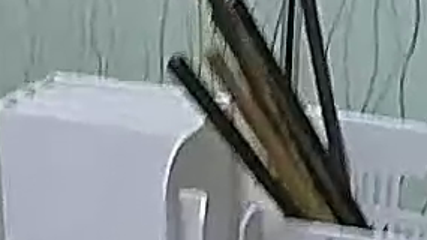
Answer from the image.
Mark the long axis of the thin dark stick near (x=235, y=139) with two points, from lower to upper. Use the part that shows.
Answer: (x=300, y=222) and (x=171, y=57)
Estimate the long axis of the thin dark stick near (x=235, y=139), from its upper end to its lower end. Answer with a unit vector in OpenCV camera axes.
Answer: [0.56, 0.71, 0.43]
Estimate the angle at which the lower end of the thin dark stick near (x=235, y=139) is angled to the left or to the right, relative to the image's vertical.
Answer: right by 38°
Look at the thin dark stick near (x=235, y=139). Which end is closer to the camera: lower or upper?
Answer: upper
